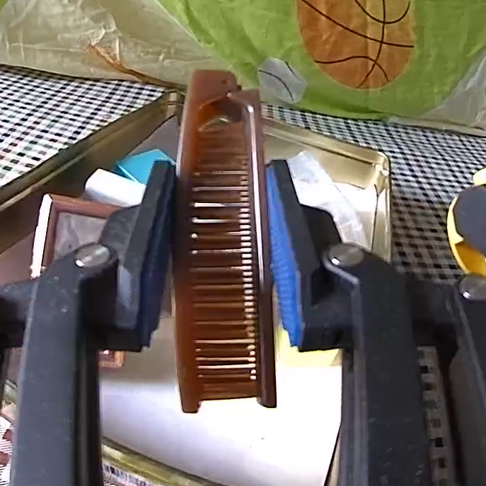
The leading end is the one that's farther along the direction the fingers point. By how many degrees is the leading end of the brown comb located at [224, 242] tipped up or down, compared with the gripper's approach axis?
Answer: 41 degrees up
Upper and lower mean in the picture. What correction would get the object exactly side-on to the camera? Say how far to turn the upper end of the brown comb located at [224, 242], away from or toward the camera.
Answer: turn it 12 degrees toward the camera
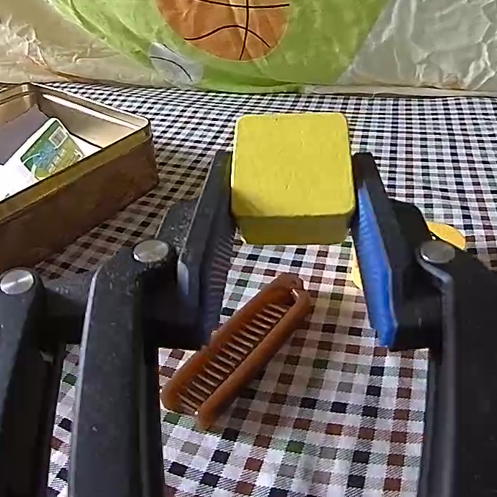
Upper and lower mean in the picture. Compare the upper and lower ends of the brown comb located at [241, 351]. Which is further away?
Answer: upper
